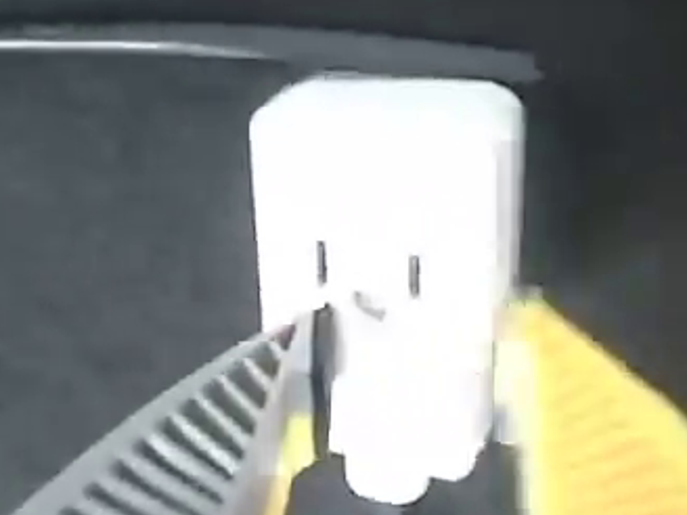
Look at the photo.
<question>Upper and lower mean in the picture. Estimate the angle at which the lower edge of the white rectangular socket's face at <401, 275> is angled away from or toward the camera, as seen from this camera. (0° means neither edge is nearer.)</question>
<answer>25 deg away</answer>
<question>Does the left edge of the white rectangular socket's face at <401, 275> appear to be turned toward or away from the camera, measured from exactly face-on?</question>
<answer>away</answer>
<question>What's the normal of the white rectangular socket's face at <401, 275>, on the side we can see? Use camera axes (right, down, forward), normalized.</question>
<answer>x=-0.25, y=0.39, z=-0.89</answer>
